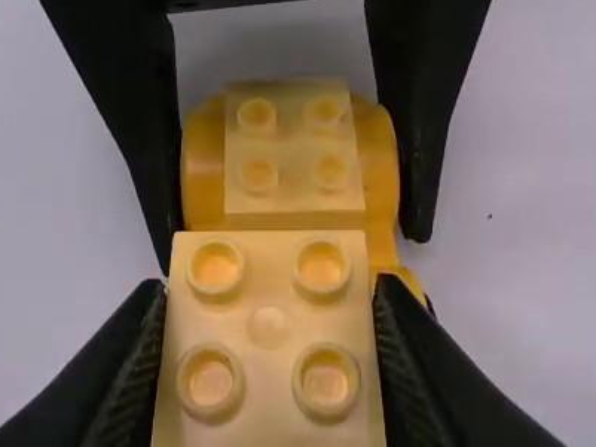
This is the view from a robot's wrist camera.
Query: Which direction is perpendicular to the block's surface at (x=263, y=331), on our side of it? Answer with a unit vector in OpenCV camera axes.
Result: (0.02, -0.36, -0.93)
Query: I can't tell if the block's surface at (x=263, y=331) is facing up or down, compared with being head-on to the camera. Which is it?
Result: Up.
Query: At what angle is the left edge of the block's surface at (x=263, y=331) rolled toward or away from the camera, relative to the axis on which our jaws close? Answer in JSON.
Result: {"direction": "away", "degrees": 1}
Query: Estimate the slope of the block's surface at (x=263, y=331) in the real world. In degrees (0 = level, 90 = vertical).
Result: 5 deg.
